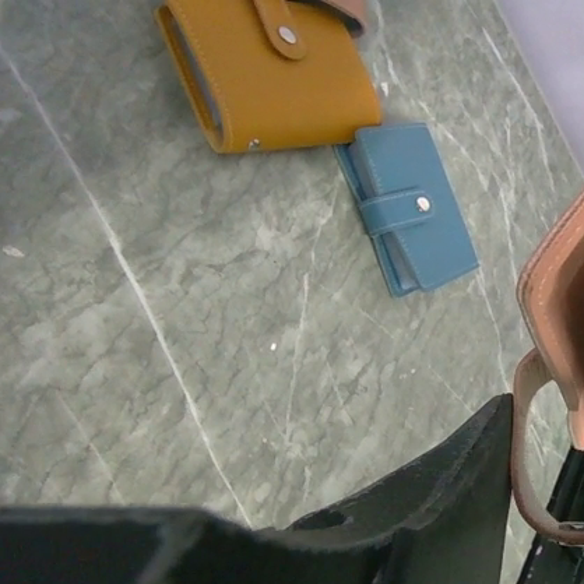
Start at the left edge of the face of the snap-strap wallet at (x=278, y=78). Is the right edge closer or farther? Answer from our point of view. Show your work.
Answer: Normal (right, down, forward): (0.51, -0.22, -0.83)
Result: Farther
